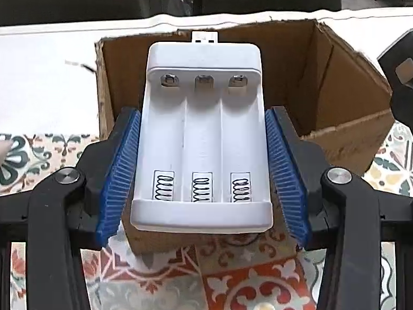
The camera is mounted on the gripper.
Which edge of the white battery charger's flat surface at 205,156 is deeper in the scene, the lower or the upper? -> the upper edge
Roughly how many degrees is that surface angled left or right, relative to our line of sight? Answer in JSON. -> {"direction": "none", "degrees": 0}
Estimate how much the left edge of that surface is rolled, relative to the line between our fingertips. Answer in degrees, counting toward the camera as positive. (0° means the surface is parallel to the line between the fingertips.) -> -1
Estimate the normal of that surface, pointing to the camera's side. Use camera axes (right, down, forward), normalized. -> x=0.01, y=-0.34, z=-0.94
